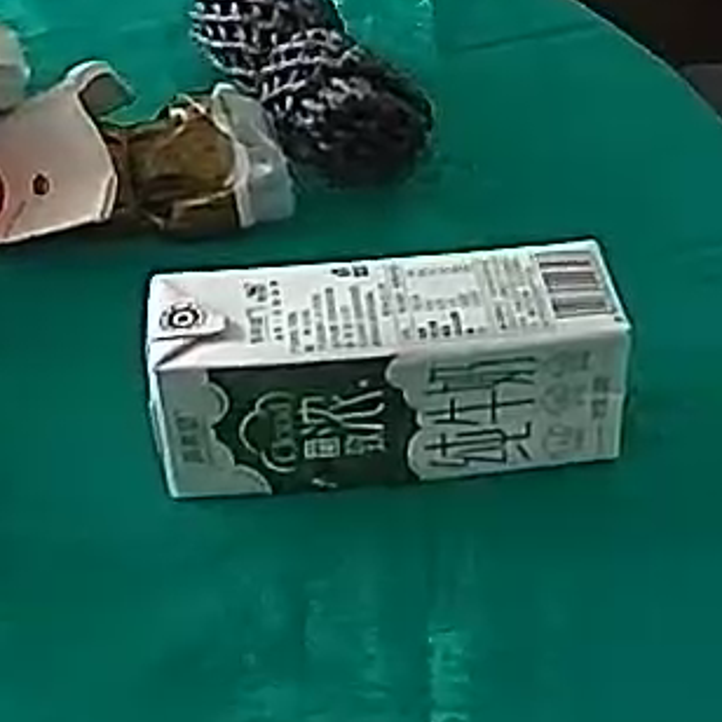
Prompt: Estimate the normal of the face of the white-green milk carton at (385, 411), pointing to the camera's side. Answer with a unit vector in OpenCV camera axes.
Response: x=0.11, y=0.63, z=-0.77

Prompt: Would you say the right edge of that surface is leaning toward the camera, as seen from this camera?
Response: no

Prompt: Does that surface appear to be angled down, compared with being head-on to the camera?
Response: yes

